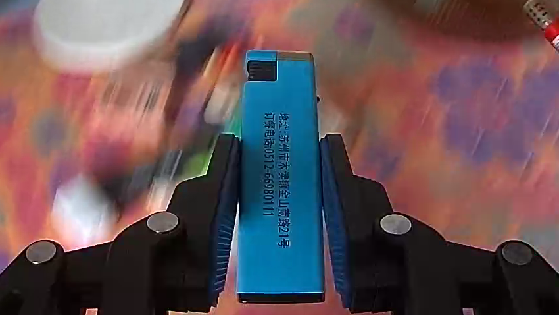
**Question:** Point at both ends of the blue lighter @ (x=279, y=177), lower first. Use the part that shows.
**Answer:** (x=278, y=303) and (x=280, y=51)

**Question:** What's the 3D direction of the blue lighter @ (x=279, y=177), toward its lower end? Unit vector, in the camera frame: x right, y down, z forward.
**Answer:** x=-0.01, y=0.93, z=-0.38

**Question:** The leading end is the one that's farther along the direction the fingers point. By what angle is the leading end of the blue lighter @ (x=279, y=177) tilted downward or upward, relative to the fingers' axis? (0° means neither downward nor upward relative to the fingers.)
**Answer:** Upward by 36 degrees.

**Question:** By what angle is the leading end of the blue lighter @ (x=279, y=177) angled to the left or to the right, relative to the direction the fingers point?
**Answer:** To the right by 1 degree.

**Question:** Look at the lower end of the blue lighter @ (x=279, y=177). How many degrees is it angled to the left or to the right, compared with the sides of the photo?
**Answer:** To the left by 1 degree.

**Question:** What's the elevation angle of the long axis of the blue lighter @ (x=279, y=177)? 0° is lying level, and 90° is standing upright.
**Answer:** 8 degrees.

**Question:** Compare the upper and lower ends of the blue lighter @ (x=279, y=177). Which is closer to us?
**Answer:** The lower end.

